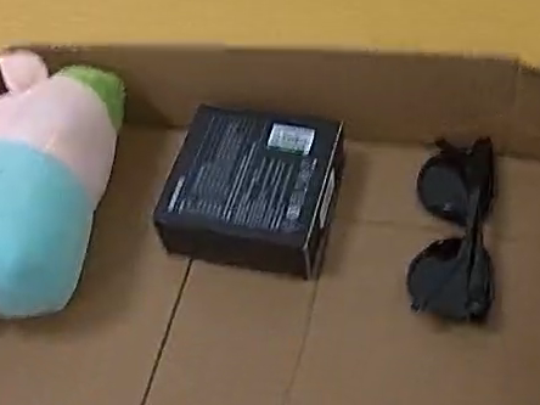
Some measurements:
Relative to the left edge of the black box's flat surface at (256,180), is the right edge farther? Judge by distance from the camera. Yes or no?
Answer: No
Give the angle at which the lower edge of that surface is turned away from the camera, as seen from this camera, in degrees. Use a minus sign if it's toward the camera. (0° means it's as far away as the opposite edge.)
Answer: -36
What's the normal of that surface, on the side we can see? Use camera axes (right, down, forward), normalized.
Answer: (-0.12, -0.56, -0.82)
